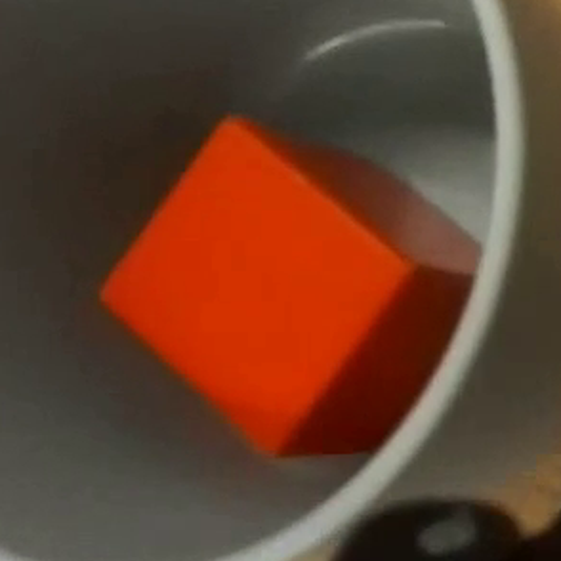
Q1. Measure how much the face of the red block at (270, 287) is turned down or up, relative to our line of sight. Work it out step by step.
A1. Normal (right, down, forward): (-0.65, -0.07, -0.76)
Result: up by 5 degrees

